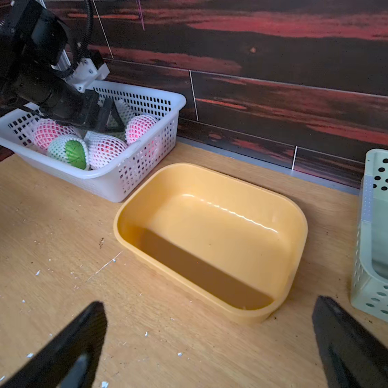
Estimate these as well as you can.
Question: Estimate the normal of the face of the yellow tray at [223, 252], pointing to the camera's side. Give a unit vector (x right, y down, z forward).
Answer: x=-0.13, y=-0.68, z=-0.72

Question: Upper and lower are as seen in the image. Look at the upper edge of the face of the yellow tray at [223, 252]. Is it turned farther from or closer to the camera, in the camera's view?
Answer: Farther.

